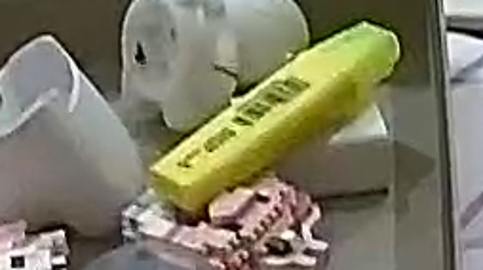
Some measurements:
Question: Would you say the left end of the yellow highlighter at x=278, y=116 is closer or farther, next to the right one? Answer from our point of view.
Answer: closer

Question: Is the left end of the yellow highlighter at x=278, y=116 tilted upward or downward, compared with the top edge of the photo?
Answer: down

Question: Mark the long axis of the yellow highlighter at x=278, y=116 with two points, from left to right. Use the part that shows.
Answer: x=157, y=195 and x=398, y=38

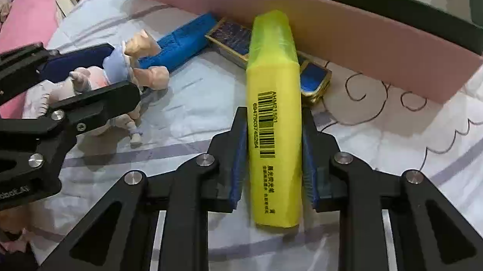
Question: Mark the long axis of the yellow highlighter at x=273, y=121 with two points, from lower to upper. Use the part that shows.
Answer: x=273, y=231 and x=273, y=9

